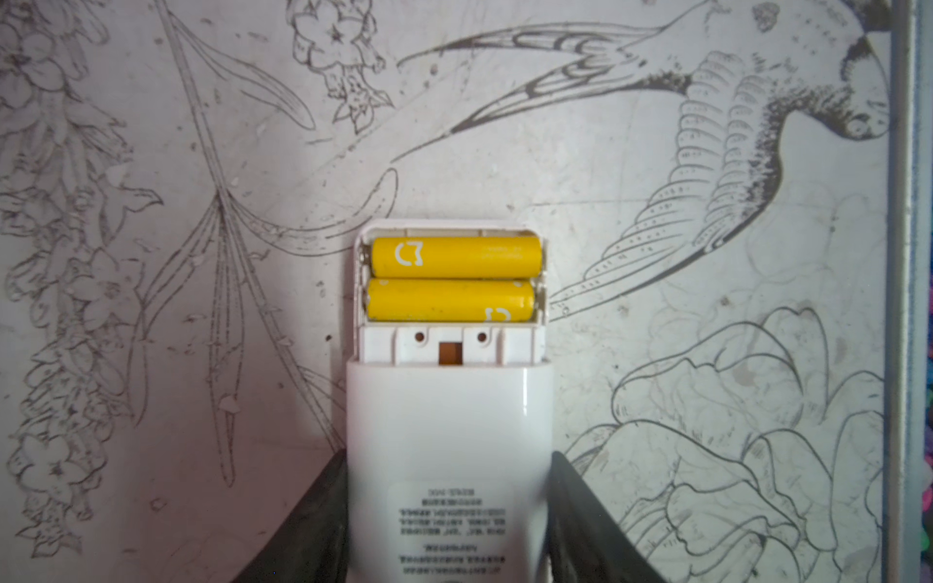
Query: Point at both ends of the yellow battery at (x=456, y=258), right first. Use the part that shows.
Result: (x=541, y=259) and (x=370, y=257)
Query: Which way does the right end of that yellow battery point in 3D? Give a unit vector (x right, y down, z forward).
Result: (1.00, 0.01, 0.07)
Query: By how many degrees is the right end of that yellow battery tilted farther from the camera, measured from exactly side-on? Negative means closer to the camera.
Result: 3
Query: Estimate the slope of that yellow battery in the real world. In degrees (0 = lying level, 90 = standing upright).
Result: 2°
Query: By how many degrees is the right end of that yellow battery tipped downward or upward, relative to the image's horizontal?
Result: 1° downward
